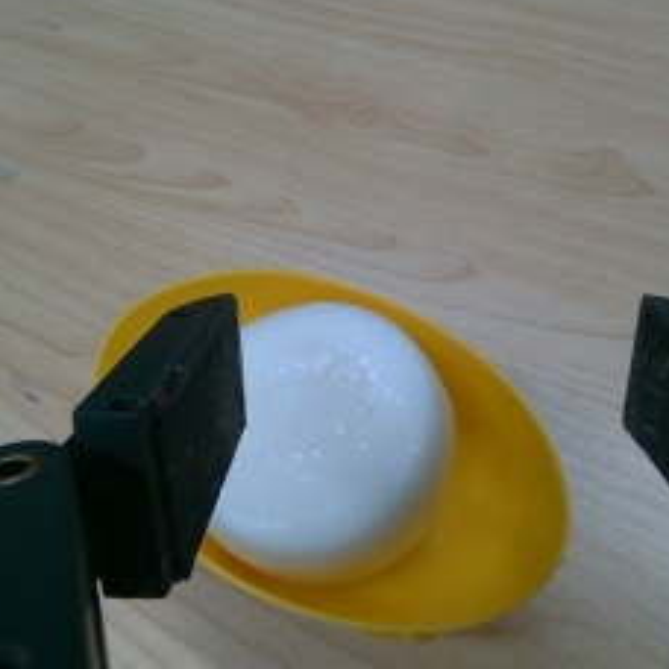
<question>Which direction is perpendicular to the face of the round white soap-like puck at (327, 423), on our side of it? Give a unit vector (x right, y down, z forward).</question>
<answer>(-0.19, -0.49, -0.85)</answer>
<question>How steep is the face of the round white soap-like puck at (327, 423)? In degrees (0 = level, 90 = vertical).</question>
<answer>1°.</answer>
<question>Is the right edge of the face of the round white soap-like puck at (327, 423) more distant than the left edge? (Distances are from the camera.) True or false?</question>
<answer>False.</answer>
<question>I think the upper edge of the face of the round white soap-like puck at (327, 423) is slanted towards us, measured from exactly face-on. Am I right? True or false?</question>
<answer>False.</answer>
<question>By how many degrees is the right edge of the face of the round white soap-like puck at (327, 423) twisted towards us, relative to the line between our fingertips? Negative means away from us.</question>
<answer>8</answer>
